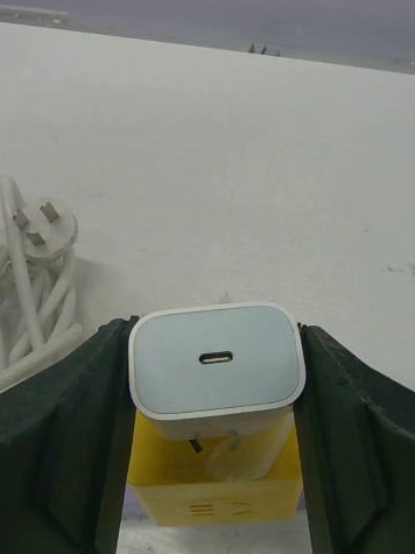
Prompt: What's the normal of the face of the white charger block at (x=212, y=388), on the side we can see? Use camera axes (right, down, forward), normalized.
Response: (-0.02, -0.37, -0.93)

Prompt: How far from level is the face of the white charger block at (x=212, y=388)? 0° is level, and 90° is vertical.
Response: 14 degrees

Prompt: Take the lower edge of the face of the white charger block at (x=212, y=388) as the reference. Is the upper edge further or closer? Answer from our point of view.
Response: Further

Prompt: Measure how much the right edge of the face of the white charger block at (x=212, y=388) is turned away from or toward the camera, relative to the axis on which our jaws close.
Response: Away by 1 degree

